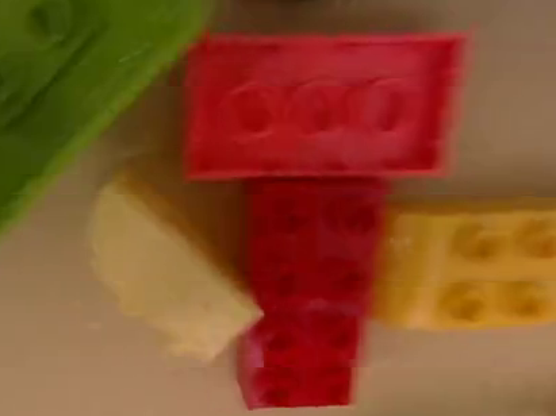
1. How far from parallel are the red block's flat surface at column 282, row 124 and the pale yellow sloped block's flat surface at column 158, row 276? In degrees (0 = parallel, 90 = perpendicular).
2°
